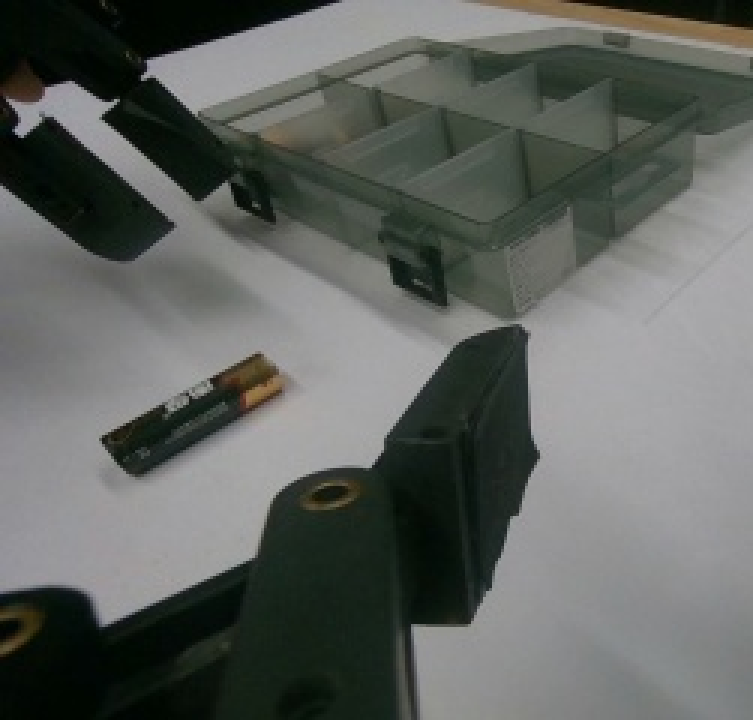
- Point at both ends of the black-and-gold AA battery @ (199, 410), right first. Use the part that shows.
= (275, 369) and (114, 457)
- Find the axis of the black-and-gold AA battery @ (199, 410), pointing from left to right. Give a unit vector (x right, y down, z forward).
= [0.83, -0.52, 0.21]
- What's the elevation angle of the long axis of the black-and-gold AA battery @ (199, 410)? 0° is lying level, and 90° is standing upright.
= 1 deg
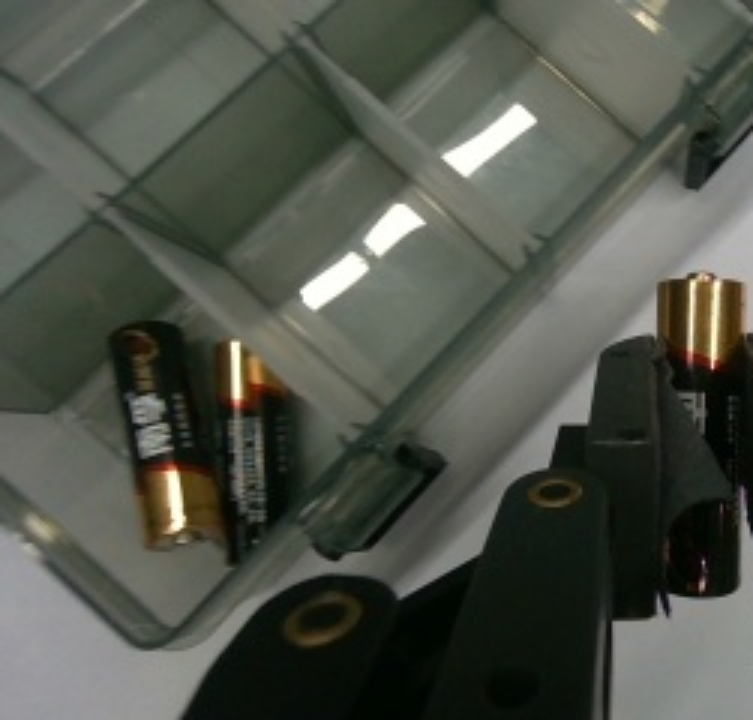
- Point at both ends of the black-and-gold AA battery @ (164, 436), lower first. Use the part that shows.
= (187, 547) and (142, 324)
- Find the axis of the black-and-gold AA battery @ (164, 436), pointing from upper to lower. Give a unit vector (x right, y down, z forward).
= [0.25, 0.90, -0.35]
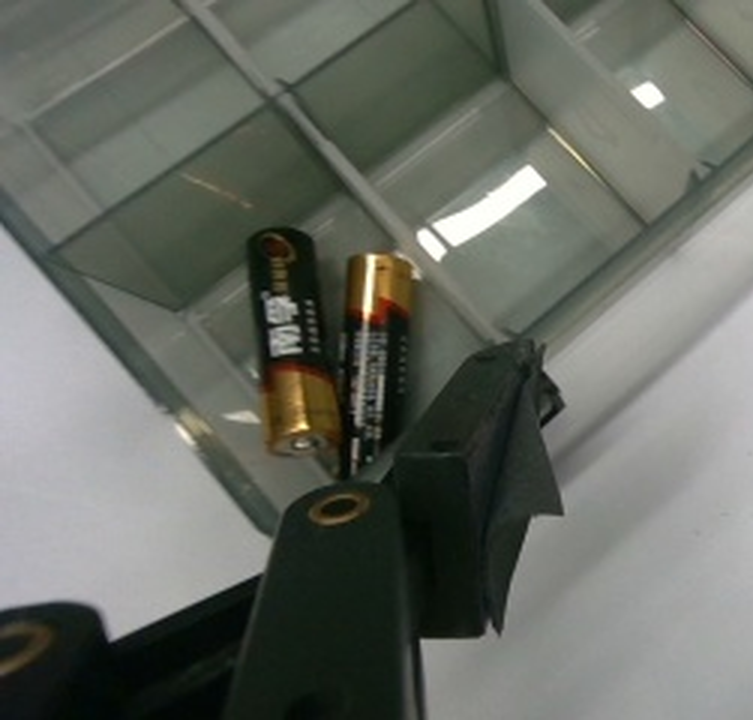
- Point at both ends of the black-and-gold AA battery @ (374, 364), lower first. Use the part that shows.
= (366, 475) and (381, 254)
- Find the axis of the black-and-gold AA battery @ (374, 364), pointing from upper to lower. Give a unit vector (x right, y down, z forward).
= [-0.06, 0.98, -0.20]
